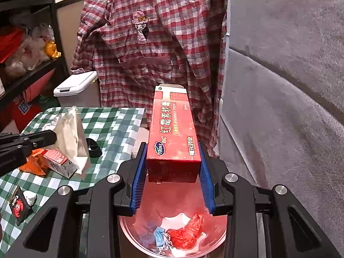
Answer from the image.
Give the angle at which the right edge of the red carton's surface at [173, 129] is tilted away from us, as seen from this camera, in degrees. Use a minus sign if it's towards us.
7
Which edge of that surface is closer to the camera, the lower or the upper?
the lower edge
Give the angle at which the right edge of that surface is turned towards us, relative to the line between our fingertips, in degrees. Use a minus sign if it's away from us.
-4
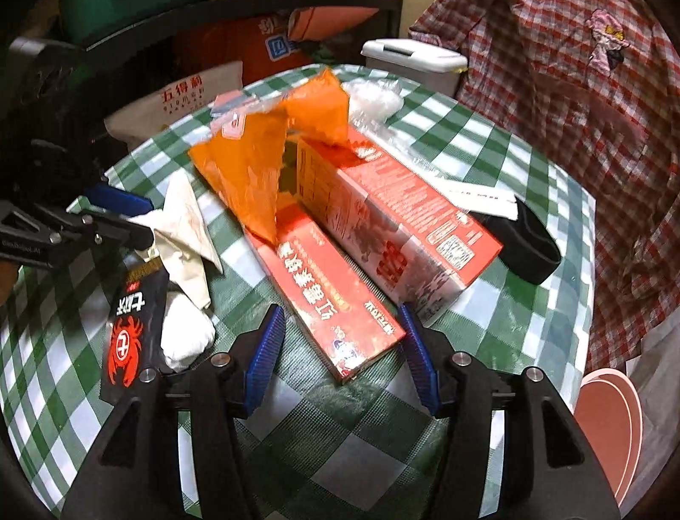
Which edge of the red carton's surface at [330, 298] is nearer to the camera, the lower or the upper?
the lower edge
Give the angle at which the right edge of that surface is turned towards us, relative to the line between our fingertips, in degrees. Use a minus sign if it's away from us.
0
